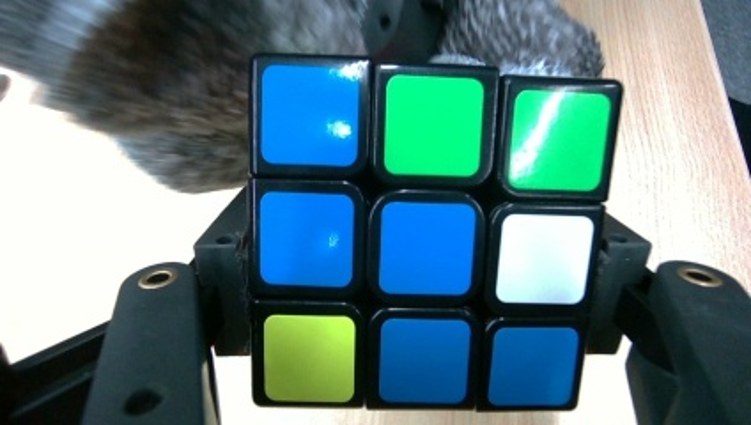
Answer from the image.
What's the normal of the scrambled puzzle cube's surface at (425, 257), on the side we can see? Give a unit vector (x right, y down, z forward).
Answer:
(-0.02, 0.11, -0.99)
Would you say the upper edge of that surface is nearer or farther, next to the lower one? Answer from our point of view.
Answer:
nearer
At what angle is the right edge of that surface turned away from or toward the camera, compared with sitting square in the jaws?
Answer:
1° toward the camera
